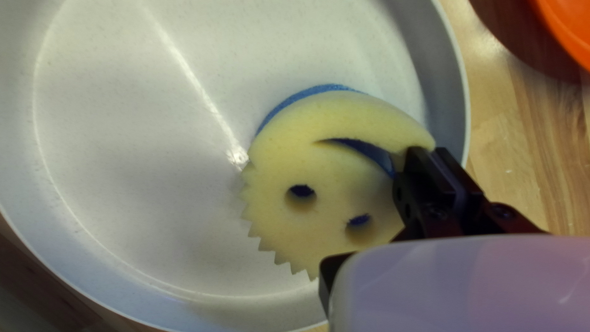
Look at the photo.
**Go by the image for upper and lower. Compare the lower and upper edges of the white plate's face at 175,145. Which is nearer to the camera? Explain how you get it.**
Normal (right, down, forward): x=0.07, y=0.41, z=-0.91
Result: The upper edge

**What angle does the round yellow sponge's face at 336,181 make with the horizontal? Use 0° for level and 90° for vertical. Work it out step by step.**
Normal (right, down, forward): x=-0.05, y=0.45, z=-0.89
Up: x=0.08, y=0.41, z=-0.91
Result: 8 degrees

